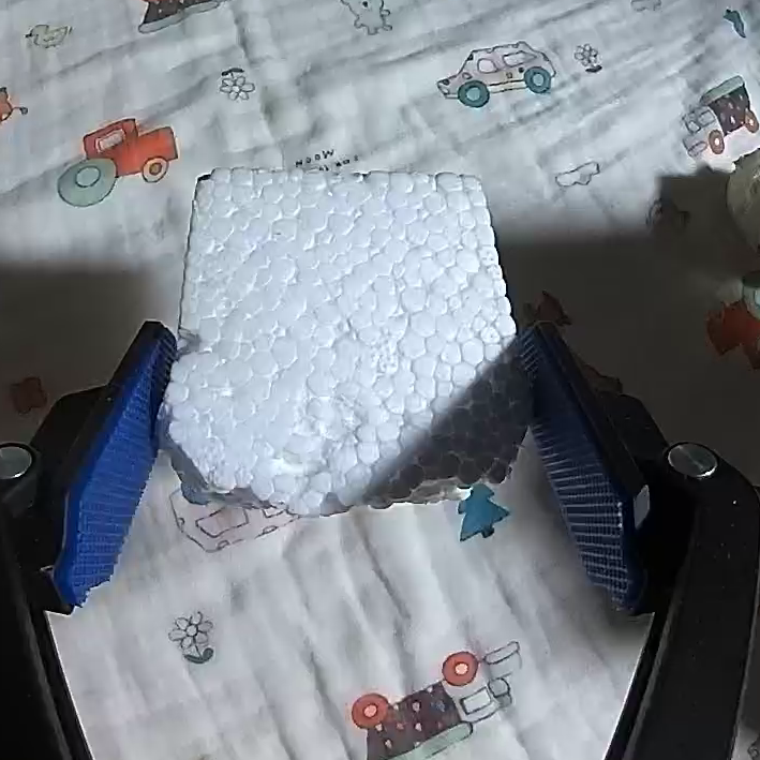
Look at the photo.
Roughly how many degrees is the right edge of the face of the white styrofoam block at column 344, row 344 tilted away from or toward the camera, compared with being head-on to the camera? Away from the camera by 7°.
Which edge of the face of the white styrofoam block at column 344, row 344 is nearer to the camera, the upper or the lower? The lower edge.
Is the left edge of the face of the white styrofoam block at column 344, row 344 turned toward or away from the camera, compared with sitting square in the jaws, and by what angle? Toward the camera by 6°.
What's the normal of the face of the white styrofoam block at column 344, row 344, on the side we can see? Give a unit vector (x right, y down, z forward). [0.17, -0.22, -0.96]
